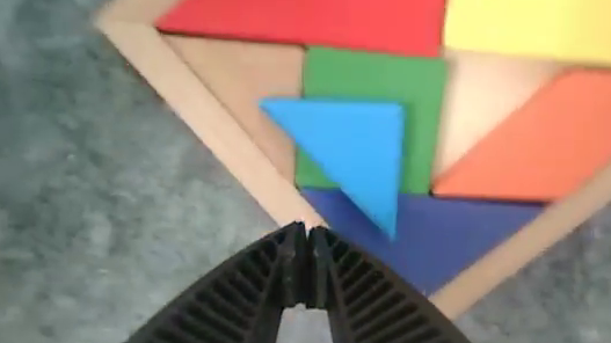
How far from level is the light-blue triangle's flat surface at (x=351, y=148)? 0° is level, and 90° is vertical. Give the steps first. Normal (right, down, forward): (-0.03, 0.28, -0.96)
Up: (-0.04, 0.29, -0.96)
Result: 1°
